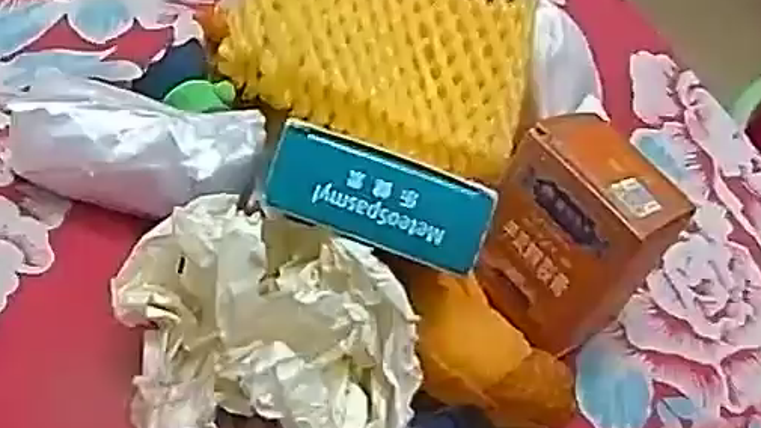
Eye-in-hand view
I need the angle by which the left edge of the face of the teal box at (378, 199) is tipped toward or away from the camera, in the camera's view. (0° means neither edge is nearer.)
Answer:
toward the camera by 4°
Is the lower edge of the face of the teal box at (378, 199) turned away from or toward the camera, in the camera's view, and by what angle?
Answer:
0°
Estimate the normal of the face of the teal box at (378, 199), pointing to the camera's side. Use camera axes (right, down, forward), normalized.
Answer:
[0.07, 0.01, -1.00]
